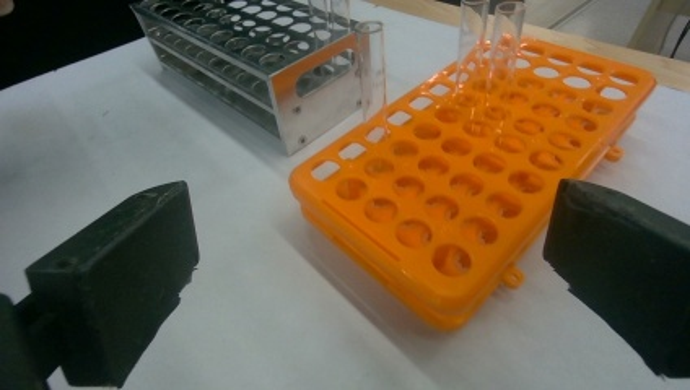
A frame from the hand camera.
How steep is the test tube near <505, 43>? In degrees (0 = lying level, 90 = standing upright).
77°.
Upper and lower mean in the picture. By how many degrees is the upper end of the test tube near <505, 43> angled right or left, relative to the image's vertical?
Right by 6°.
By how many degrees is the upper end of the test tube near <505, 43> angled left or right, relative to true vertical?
Left by 8°.
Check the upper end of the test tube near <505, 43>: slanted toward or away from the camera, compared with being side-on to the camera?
Toward.
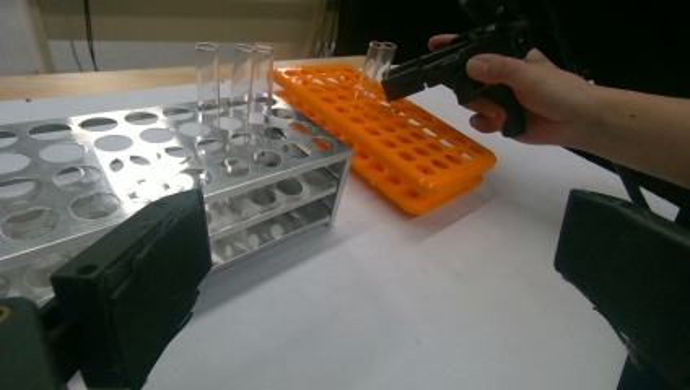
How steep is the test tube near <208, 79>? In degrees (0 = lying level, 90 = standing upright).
87°.
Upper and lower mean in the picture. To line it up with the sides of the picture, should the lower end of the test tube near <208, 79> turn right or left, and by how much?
0°.
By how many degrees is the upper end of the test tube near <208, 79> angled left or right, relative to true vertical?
0°.
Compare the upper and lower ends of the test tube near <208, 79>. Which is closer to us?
Upper.
